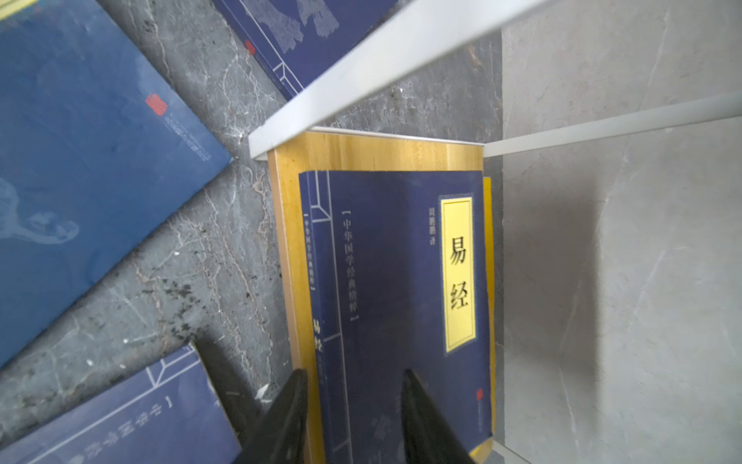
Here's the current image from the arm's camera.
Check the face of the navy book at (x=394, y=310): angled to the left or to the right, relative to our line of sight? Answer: to the right
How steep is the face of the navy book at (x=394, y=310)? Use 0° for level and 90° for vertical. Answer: 2°
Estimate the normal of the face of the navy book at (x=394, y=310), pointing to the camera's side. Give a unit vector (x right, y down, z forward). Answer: x=0.62, y=0.04, z=-0.78
